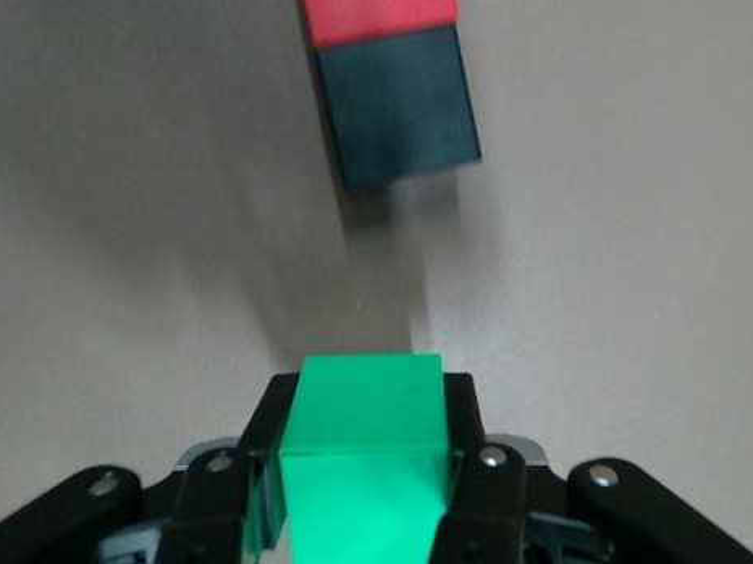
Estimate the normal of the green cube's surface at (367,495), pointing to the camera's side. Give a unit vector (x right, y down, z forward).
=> [-0.05, 0.38, -0.92]
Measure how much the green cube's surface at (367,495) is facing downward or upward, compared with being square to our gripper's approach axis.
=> 7° downward
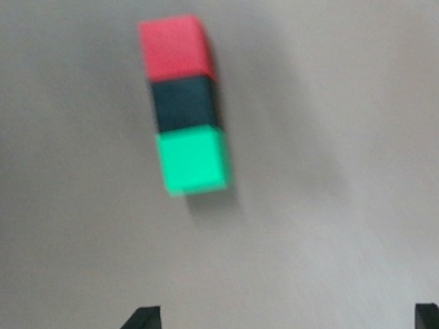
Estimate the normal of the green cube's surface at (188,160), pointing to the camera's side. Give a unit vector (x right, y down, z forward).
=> [-0.17, 0.02, -0.99]
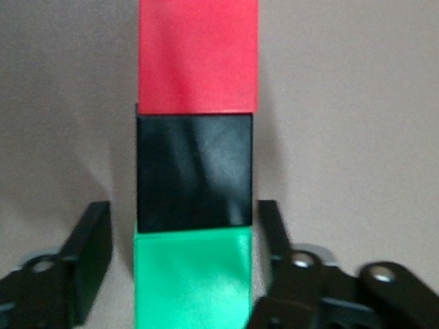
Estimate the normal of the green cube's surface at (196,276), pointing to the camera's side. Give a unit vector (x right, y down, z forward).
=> [0.19, 0.21, -0.96]
